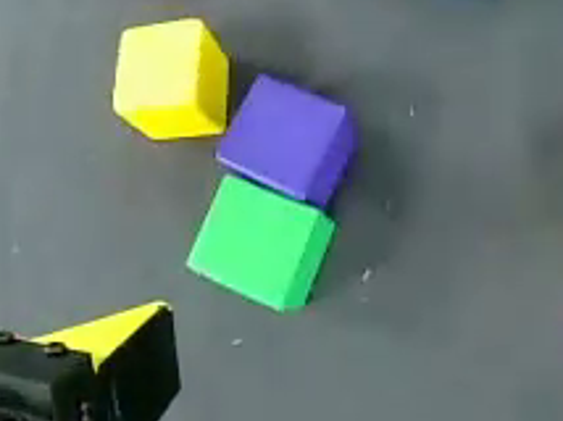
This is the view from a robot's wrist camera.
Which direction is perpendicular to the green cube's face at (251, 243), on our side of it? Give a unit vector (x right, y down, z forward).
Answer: x=-0.23, y=-0.16, z=-0.96
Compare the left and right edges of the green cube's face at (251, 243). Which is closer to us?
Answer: right
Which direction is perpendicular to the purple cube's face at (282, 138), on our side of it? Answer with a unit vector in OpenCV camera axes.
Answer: x=-0.23, y=-0.18, z=-0.95
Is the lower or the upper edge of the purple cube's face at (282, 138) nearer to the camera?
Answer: lower
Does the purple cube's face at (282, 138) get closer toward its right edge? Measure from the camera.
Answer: yes
